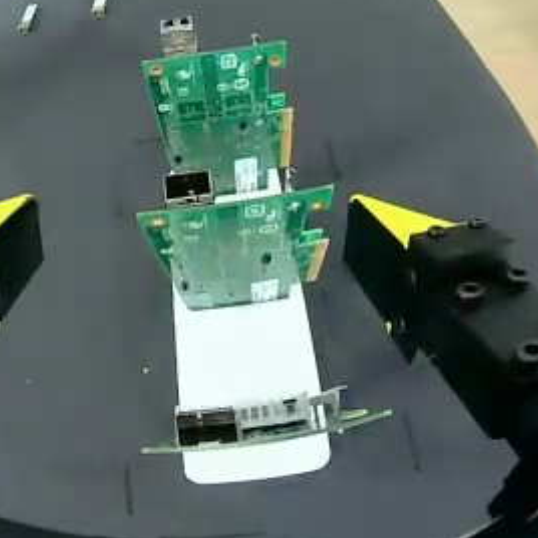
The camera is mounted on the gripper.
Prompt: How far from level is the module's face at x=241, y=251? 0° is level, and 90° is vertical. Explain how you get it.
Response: Normal (right, down, forward): (0.16, 0.93, -0.33)
Up: (0.00, -0.33, -0.94)
Result: 90°

